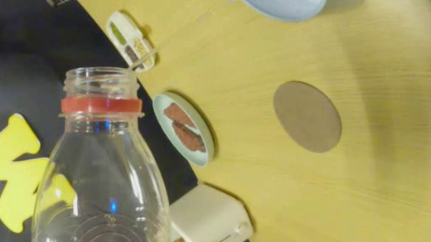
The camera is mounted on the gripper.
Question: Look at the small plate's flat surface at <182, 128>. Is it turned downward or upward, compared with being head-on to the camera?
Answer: Down

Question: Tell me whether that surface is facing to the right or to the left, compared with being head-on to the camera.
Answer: Left

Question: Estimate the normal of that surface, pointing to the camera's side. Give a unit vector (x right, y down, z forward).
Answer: x=-0.69, y=0.45, z=-0.56

